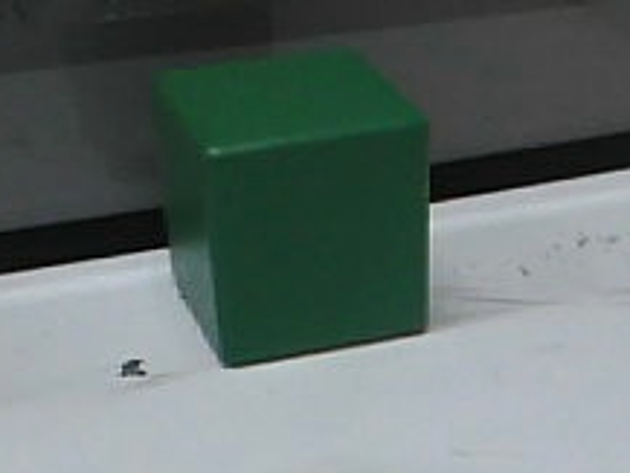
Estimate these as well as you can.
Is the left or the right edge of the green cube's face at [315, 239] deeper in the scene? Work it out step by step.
Normal (right, down, forward): x=0.28, y=0.39, z=-0.88
Result: right
